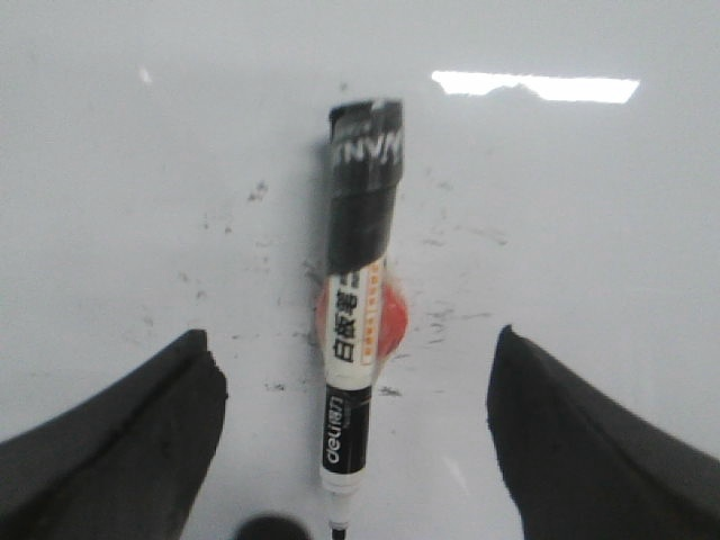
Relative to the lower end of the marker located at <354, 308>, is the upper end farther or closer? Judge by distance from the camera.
Closer
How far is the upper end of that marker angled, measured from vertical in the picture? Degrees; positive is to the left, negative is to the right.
-4
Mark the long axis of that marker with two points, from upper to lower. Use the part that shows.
<370, 99> and <336, 539>
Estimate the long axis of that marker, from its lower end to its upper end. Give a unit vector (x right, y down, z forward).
[0.08, -0.95, -0.30]
